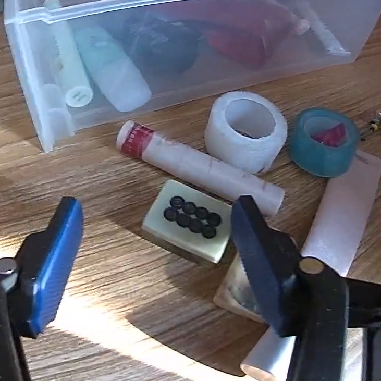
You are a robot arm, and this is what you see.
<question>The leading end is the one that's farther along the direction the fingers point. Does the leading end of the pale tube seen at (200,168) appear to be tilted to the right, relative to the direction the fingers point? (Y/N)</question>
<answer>N</answer>
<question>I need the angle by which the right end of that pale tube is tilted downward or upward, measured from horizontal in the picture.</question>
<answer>23 deg downward</answer>
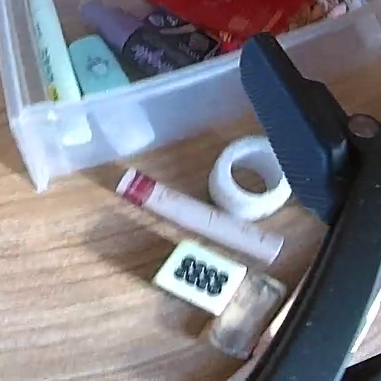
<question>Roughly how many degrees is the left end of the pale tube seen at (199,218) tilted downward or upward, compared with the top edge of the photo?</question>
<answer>26 deg upward</answer>
